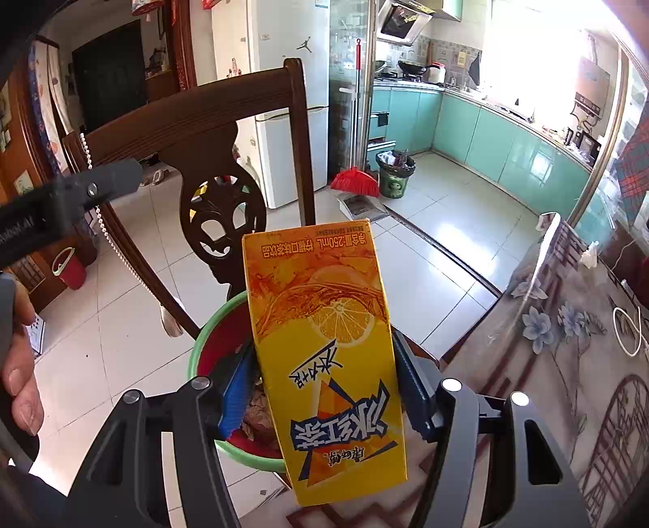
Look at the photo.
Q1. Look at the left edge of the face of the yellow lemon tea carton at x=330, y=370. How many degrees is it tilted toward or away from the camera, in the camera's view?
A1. Toward the camera by 4 degrees

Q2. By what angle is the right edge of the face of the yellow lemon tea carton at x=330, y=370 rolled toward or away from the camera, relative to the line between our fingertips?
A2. Away from the camera by 3 degrees

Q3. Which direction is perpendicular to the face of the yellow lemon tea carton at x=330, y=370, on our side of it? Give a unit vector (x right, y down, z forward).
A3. x=0.05, y=-0.25, z=-0.97

